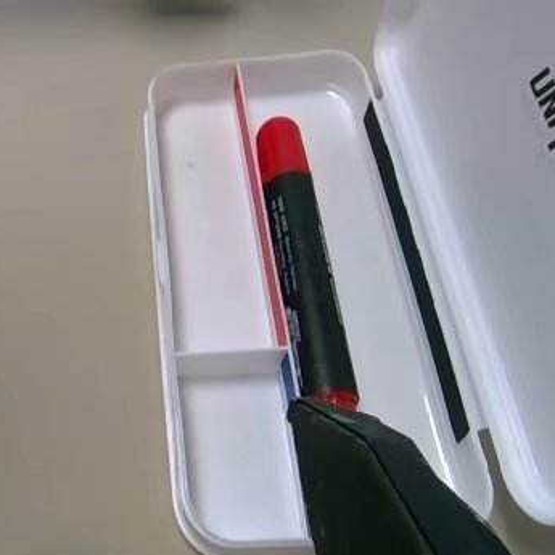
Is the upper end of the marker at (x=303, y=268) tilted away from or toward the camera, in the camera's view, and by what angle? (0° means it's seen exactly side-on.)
36 degrees away
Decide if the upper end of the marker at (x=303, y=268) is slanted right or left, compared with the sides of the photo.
Left
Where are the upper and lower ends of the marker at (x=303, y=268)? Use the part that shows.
(x=273, y=118) and (x=331, y=413)
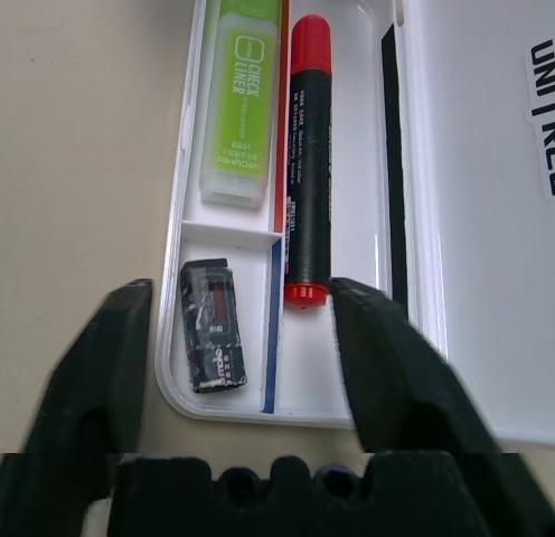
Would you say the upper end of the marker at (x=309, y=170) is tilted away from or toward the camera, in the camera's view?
Away
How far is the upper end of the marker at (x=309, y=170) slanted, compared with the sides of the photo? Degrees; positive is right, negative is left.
1
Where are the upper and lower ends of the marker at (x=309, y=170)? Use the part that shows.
(x=313, y=16) and (x=306, y=307)
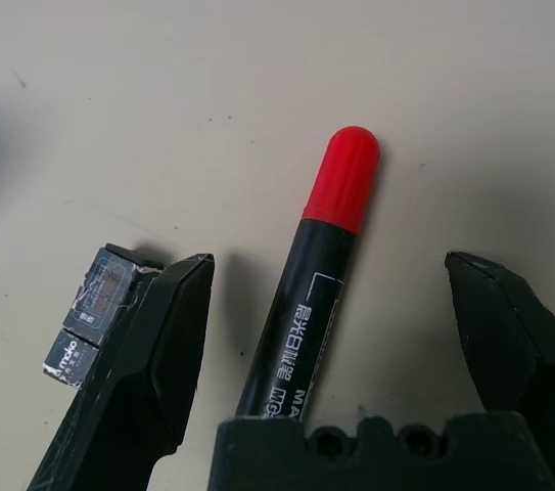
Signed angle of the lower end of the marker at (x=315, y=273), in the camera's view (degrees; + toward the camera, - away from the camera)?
7
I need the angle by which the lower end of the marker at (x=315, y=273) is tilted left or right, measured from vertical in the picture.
17 degrees left
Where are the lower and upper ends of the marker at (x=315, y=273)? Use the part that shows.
(x=267, y=425) and (x=360, y=127)
